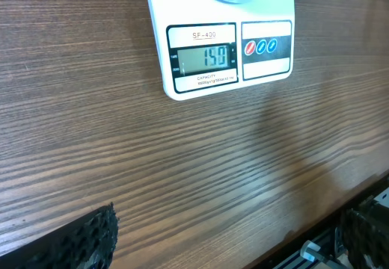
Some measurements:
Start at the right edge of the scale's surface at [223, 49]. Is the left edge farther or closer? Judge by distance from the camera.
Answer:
closer
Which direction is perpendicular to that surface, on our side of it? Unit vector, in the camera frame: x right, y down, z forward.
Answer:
(0.44, 0.30, -0.85)
